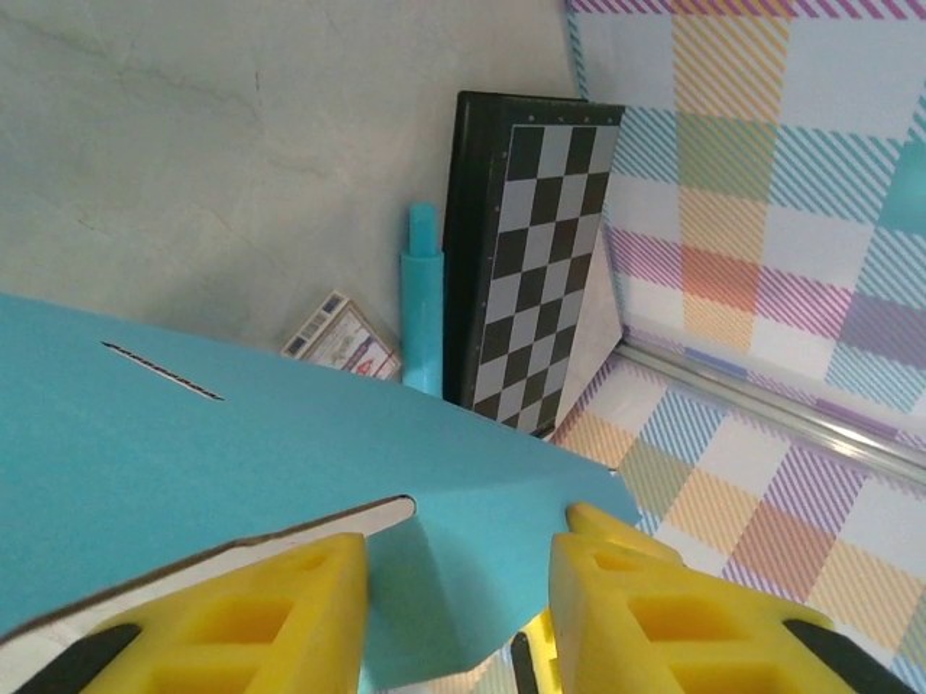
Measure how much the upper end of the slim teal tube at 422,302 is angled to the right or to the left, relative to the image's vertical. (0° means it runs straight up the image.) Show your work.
Ends: upper 421,204; lower 423,397
Result: left by 1 deg
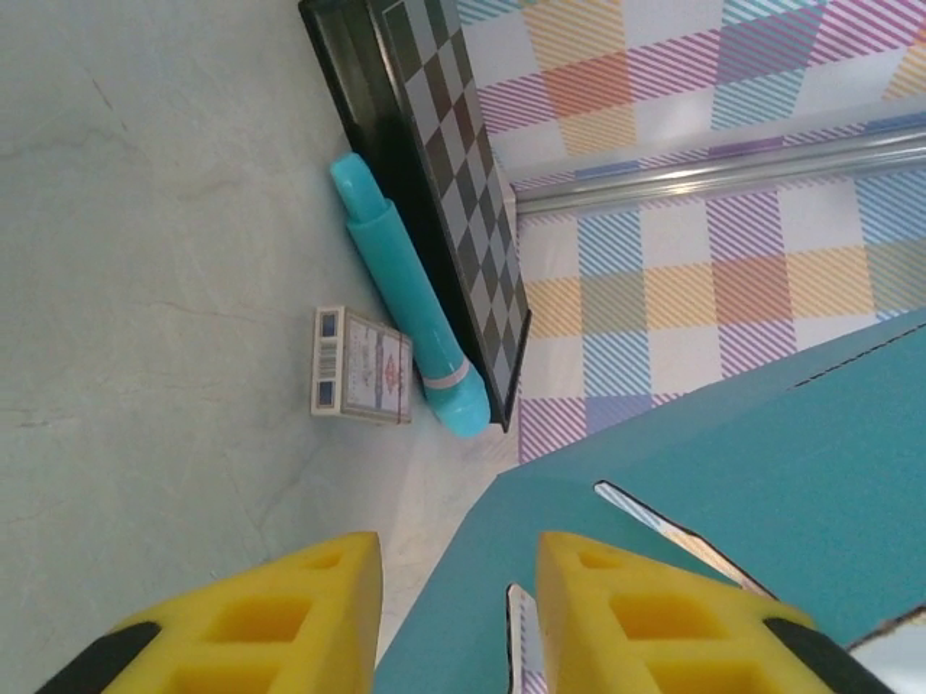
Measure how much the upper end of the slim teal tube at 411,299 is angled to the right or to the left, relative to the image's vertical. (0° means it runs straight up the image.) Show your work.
Ends: upper 342,156; lower 477,434
Result: left by 26 deg
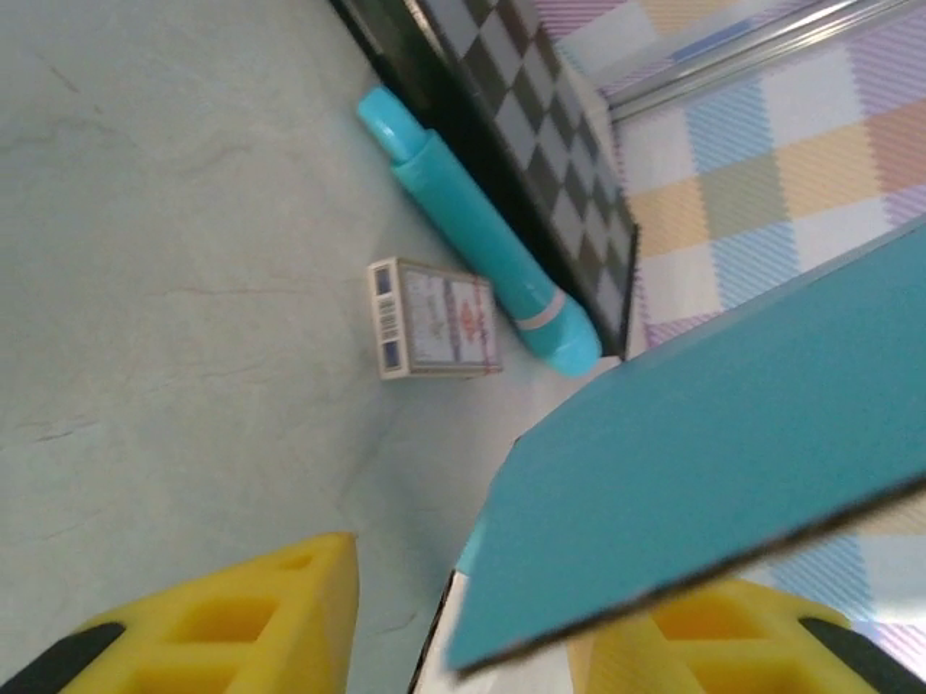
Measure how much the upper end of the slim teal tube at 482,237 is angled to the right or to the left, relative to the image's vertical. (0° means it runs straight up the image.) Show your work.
Ends: upper 368,94; lower 587,371
Result: left by 38 deg
